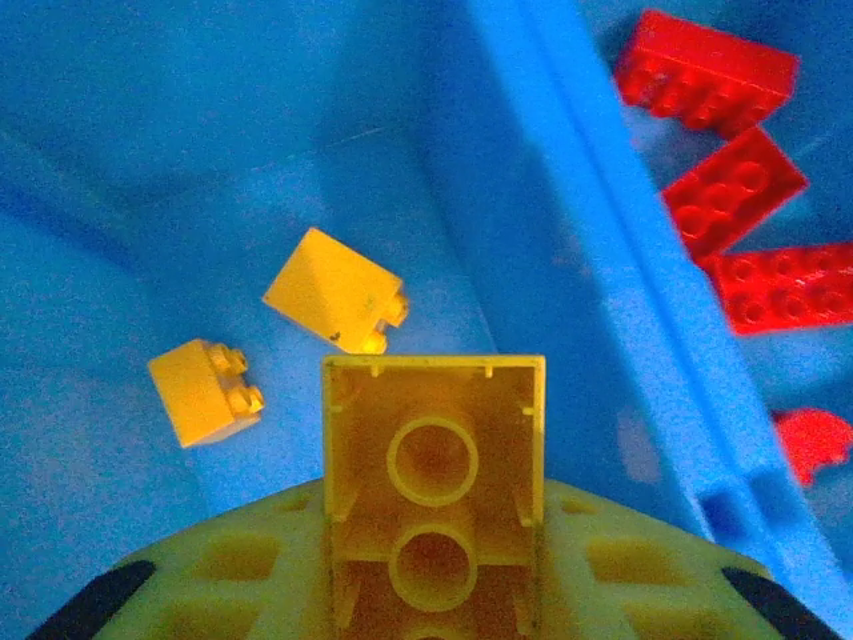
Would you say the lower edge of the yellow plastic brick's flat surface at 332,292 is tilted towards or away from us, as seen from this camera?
towards us

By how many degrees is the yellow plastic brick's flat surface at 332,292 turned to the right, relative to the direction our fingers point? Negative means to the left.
1

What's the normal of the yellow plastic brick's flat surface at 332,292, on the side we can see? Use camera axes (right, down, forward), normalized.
[-0.01, -0.17, -0.98]

